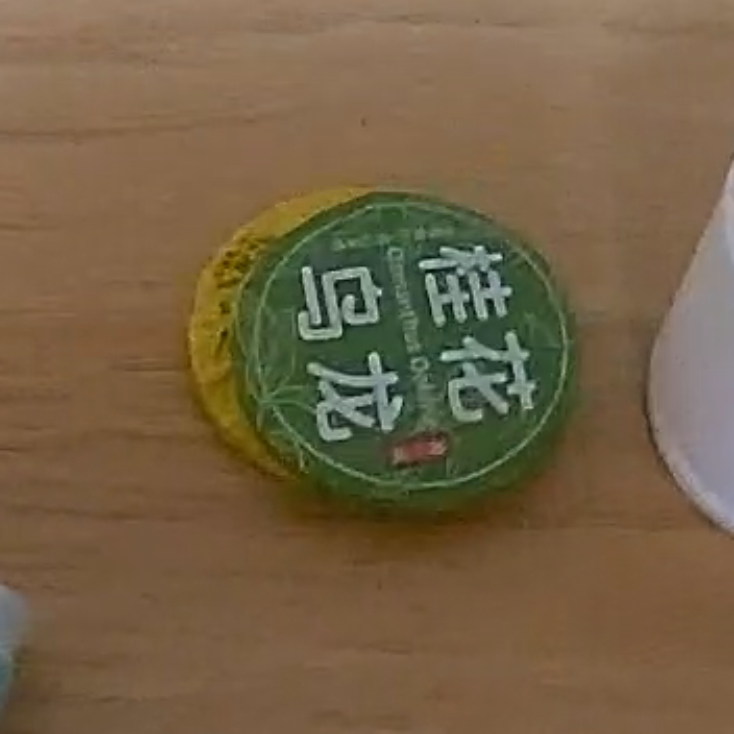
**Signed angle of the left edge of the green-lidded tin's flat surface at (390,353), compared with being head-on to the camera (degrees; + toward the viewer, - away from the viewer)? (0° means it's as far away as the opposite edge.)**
4

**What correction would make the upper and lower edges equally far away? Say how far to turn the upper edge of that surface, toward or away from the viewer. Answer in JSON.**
{"turn": "toward", "degrees": 25}

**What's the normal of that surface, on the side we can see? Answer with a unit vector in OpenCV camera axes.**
[0.04, -0.41, -0.91]

